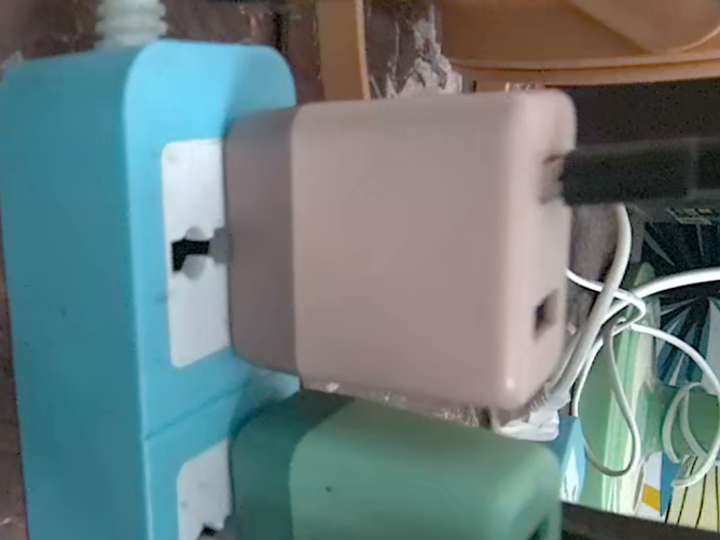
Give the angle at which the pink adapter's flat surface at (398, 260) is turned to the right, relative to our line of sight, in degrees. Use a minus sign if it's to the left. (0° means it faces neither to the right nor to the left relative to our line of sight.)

-20

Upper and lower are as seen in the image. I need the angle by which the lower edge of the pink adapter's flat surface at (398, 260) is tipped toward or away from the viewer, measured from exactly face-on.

away by 10 degrees

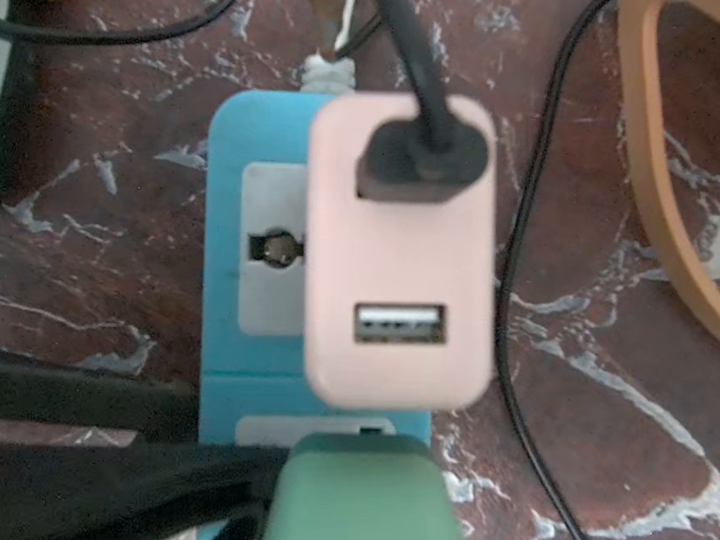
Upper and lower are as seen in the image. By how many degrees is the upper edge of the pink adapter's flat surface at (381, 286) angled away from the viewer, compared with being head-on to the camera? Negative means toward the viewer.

-3

